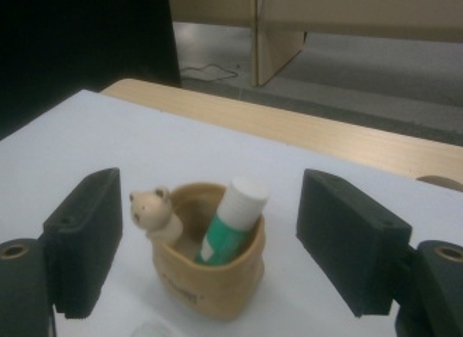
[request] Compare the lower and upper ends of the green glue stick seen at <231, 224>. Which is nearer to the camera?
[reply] Upper
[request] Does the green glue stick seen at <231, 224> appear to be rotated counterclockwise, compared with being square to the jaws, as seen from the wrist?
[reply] No
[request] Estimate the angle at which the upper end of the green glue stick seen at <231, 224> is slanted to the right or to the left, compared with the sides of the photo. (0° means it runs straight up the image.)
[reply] Right by 28 degrees
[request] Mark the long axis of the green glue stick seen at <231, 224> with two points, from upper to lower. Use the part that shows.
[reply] <255, 181> and <207, 268>
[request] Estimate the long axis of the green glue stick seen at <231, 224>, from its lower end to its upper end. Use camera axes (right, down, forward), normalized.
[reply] (0.41, -0.85, -0.34)
